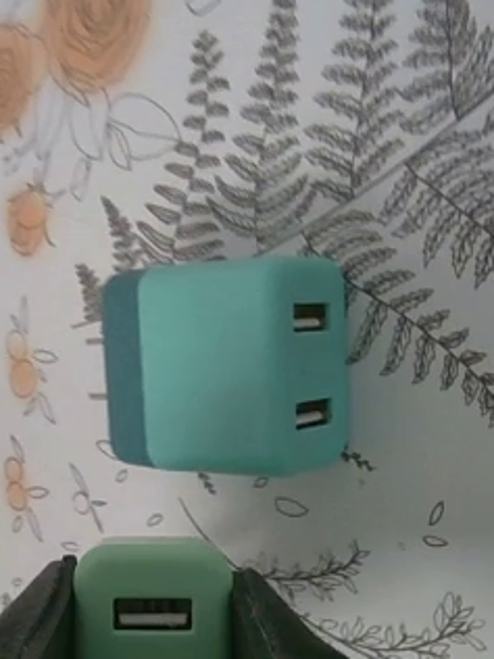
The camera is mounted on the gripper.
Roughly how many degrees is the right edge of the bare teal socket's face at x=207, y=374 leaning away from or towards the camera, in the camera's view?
37 degrees towards the camera.
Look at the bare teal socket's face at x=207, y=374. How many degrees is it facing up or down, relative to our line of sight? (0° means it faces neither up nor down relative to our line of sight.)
4 degrees down.
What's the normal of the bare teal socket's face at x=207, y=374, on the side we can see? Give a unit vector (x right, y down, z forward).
[-0.56, 0.01, -0.83]
